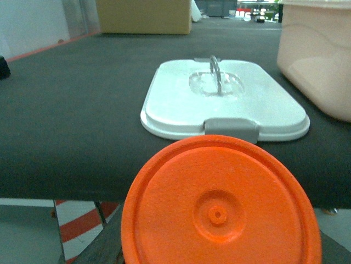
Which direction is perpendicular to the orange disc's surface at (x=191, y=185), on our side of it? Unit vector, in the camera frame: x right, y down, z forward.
[-0.02, -0.19, -0.98]

